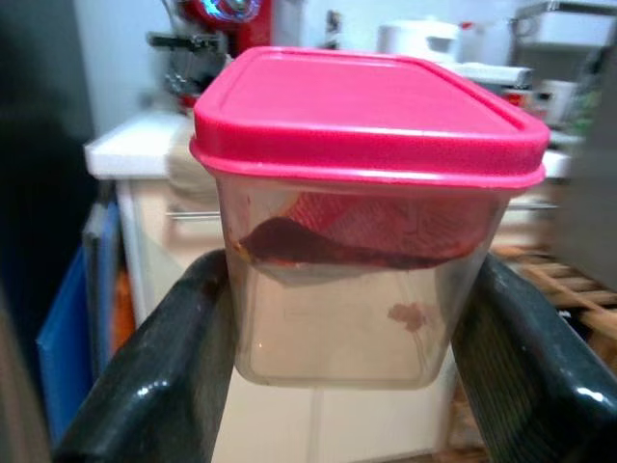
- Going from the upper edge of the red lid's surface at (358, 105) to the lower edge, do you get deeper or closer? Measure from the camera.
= closer
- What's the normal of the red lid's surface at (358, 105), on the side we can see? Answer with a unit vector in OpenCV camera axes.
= [0.06, -0.85, -0.52]
